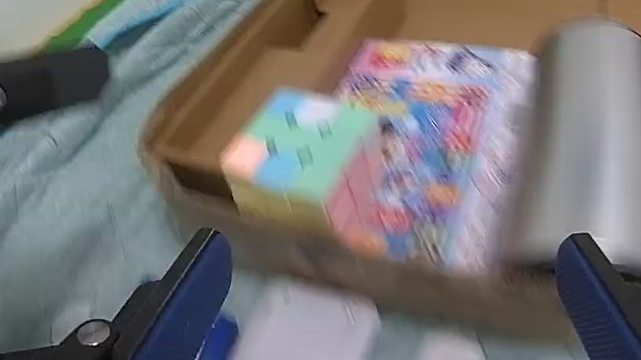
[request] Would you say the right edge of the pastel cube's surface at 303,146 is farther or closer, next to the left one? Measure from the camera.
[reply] Closer
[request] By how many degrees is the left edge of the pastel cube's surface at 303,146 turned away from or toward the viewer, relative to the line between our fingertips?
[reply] 6 deg away
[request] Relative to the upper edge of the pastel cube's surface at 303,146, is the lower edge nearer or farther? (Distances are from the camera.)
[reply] Nearer
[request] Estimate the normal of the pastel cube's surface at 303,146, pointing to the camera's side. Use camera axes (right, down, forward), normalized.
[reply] [-0.20, -0.59, -0.78]
